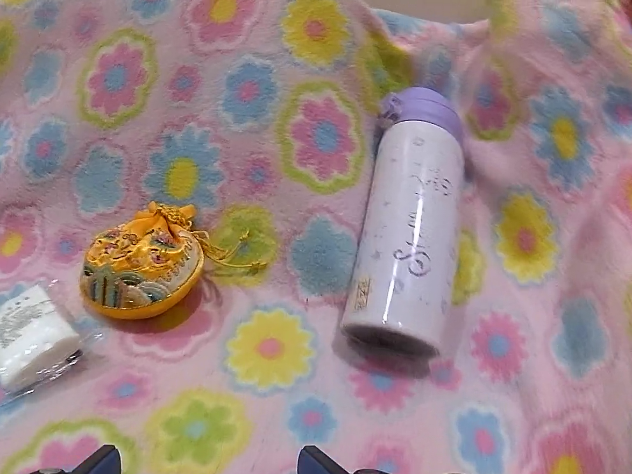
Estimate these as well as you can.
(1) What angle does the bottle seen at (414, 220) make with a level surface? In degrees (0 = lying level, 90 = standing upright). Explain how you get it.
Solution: Ends: upper (426, 88); lower (387, 352)
Axis, lower to upper (right, down, forward): [0.25, -0.87, 0.42]
Up: [0.18, -0.89, -0.42]
Result: 40°.
